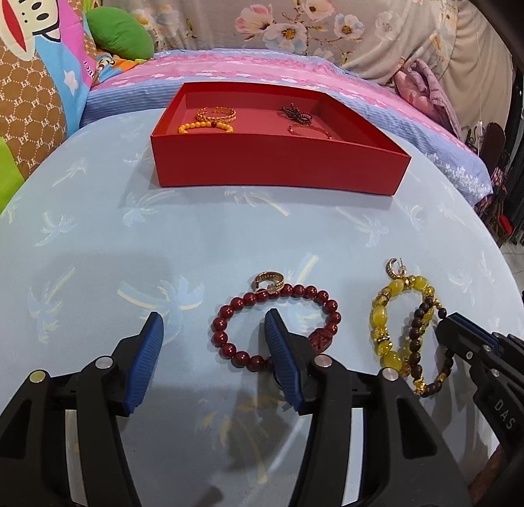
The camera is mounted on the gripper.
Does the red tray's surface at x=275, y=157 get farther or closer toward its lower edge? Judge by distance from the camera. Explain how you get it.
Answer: Normal (right, down, forward): (0.13, 0.80, -0.59)
Result: farther
